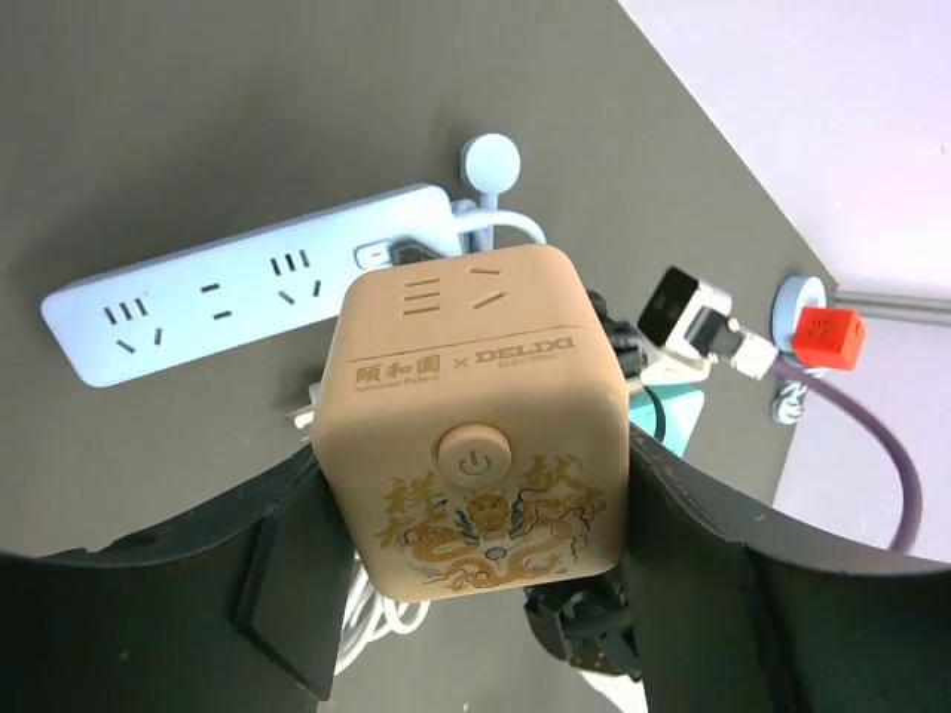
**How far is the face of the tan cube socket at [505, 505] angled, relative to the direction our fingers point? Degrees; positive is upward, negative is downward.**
20

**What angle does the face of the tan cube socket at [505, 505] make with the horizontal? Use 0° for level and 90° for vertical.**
40°.

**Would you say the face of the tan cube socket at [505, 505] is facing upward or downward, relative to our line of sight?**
Downward.

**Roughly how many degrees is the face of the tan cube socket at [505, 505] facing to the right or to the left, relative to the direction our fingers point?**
To the right by 5°.

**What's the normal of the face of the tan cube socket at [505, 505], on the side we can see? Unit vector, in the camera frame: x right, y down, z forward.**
[0.05, 0.50, -0.86]

